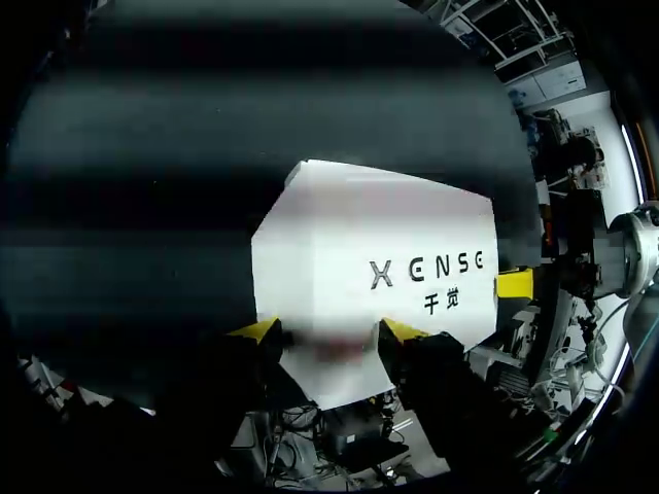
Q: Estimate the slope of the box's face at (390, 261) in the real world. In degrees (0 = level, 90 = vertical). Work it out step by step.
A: Normal (right, down, forward): [0.35, -0.05, -0.93]
Up: [0.36, -0.01, -0.93]
Result: 2 degrees
